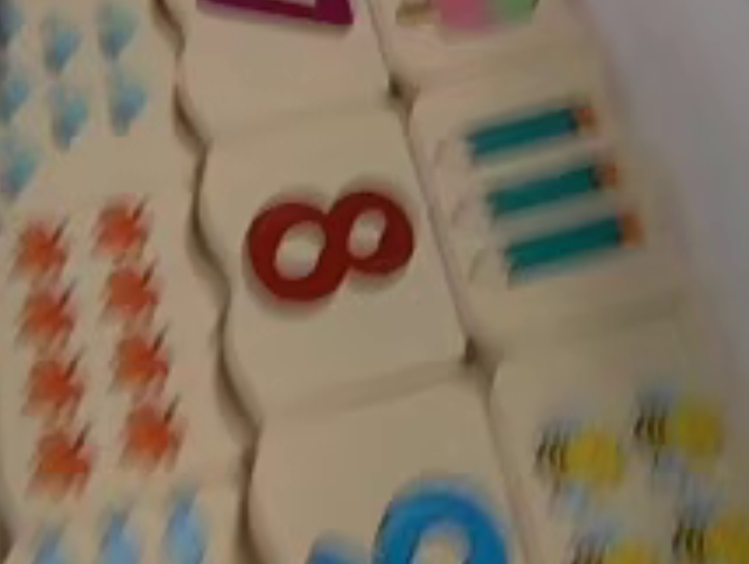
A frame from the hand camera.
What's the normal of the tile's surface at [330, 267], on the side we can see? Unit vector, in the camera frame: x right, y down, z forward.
[-0.05, -0.38, -0.92]
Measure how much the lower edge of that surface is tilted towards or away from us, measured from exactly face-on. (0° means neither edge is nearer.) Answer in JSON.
{"direction": "towards", "degrees": 23}
